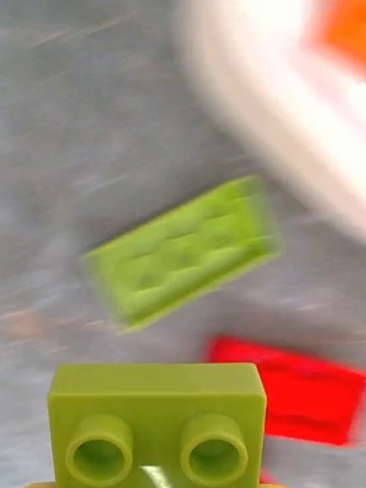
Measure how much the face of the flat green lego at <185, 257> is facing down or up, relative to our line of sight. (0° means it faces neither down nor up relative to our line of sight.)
Down by 4°.
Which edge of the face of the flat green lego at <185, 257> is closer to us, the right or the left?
Left.
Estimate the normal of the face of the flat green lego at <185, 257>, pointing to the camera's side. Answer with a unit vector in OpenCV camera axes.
x=0.30, y=0.04, z=-0.95
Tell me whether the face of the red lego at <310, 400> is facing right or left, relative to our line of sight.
Right.
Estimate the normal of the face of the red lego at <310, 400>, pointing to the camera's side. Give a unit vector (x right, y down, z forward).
x=0.29, y=0.05, z=-0.95
